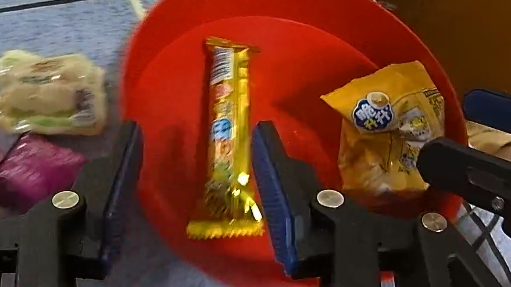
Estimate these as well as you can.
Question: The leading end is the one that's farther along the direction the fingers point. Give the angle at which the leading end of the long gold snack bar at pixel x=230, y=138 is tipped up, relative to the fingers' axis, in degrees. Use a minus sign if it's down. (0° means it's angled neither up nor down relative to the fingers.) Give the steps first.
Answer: Ends: upper x=230, y=37; lower x=228, y=239
Axis, lower to upper (right, down, forward): x=-0.04, y=-0.90, z=0.43
Fingers: x=-0.17, y=-0.53, z=0.83
Result: 33

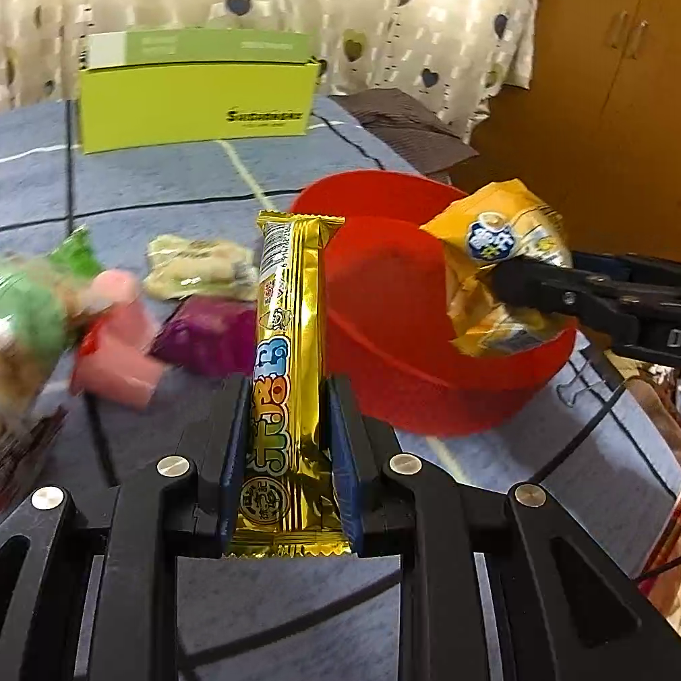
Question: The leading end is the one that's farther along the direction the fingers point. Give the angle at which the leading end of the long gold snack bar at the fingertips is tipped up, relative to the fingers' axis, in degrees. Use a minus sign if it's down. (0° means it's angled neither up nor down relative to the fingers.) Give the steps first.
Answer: Ends: upper x=290, y=211; lower x=286, y=557
Axis, lower to upper (right, down, forward): x=-0.05, y=-0.89, z=0.45
Fingers: x=-0.14, y=-0.40, z=0.91
Result: 40

